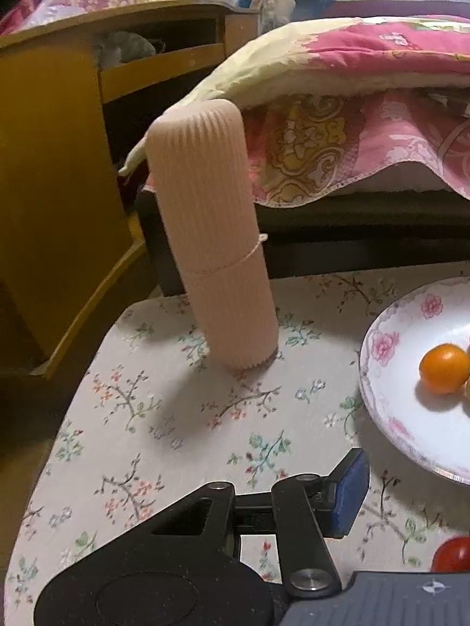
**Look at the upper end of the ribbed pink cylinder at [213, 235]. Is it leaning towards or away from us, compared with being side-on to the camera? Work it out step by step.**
Ends: upper [189, 104]; lower [253, 366]
Axis, lower to upper (right, down, forward): x=-0.26, y=-0.76, z=-0.60
Result: Towards us.

